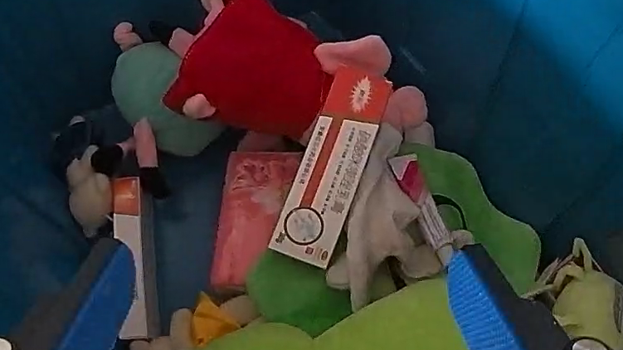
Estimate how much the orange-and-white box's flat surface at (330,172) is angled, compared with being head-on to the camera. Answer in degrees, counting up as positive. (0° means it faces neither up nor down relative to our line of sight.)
7

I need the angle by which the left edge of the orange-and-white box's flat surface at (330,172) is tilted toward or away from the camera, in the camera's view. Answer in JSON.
{"direction": "toward", "degrees": 3}

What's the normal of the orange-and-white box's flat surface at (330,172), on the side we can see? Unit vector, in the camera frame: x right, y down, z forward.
(0.01, -0.12, -0.99)

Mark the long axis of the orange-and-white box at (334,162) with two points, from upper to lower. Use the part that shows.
(370,63) and (297,260)

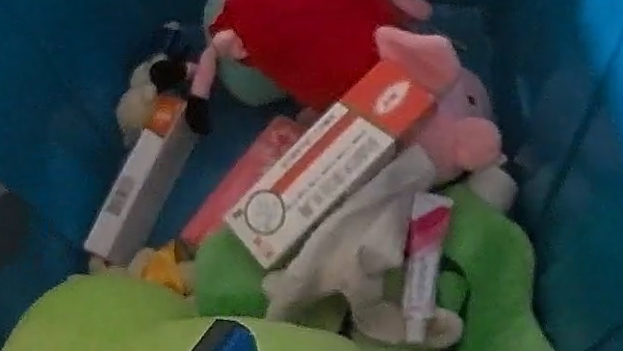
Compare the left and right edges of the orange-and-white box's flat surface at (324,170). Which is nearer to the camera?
the right edge

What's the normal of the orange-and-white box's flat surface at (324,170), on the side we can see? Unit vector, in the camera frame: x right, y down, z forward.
(-0.31, -0.17, -0.94)

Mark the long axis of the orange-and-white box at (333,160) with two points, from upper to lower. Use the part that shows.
(423,70) and (245,251)

